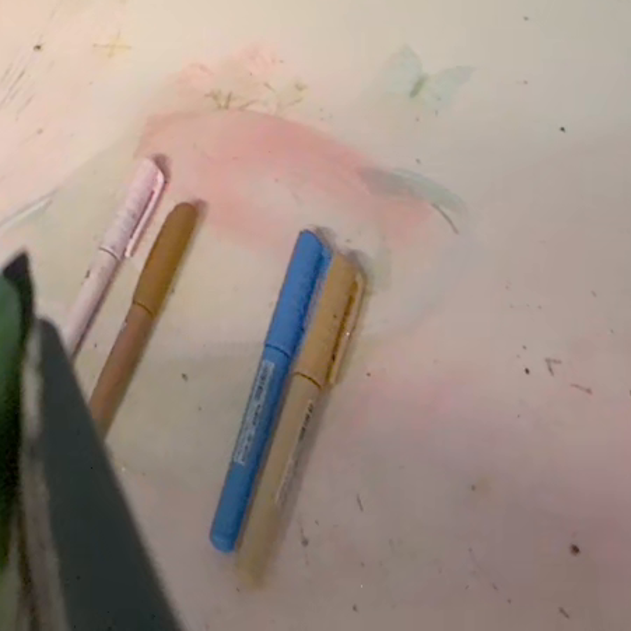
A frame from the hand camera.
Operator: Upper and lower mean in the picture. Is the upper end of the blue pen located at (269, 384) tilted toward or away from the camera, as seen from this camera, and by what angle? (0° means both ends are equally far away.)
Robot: Away from the camera by 18°
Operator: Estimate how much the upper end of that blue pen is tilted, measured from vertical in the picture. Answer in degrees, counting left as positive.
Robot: -17
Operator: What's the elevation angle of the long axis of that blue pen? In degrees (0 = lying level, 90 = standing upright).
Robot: 1°
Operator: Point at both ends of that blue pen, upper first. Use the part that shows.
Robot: (314, 233) and (219, 549)
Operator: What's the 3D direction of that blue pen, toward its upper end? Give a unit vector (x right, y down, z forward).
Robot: (0.33, -0.87, 0.37)
